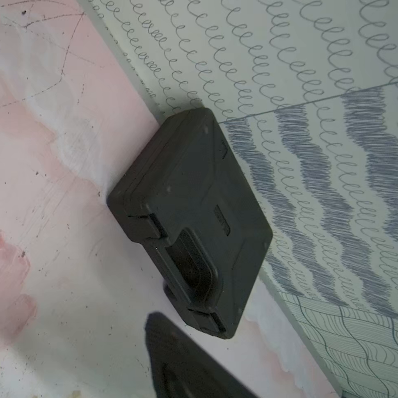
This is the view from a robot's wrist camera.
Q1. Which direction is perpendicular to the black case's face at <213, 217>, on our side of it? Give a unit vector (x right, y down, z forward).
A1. x=0.86, y=-0.03, z=-0.51

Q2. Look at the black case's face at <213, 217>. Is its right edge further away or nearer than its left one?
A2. further away

